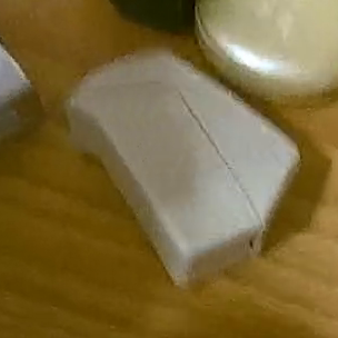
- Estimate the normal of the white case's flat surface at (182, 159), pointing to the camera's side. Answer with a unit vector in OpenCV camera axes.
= x=0.05, y=-0.50, z=-0.86
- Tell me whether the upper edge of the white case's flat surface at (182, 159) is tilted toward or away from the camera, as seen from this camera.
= away from the camera
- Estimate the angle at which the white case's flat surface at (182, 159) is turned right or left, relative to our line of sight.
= 5 deg right
